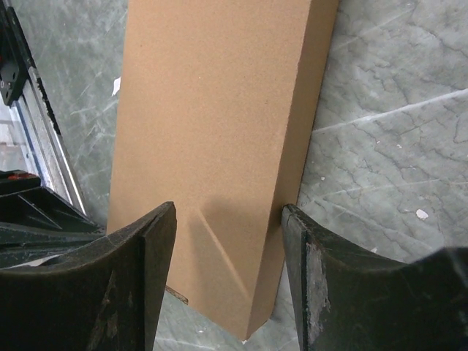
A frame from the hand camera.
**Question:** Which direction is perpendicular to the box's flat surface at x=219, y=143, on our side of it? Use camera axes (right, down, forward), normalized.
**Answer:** x=-0.57, y=0.06, z=-0.82

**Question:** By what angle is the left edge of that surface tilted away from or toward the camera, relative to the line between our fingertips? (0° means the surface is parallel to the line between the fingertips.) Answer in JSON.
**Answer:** {"direction": "away", "degrees": 34}

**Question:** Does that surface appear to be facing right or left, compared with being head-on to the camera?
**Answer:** left

